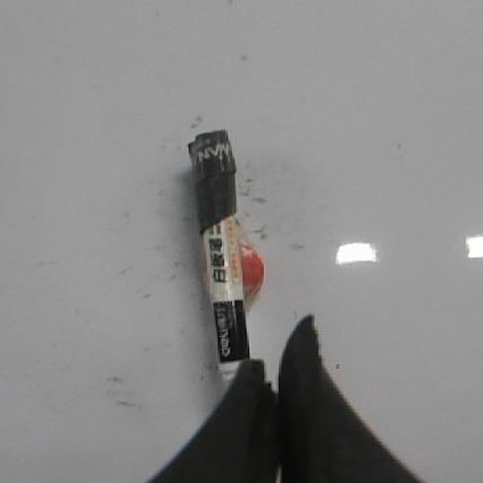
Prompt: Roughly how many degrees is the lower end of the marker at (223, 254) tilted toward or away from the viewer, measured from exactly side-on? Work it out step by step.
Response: Ends: lower (235, 376); upper (210, 131)
Axis, upper to lower (right, down, forward): x=0.10, y=0.99, z=-0.10
Result: 5 degrees toward the viewer

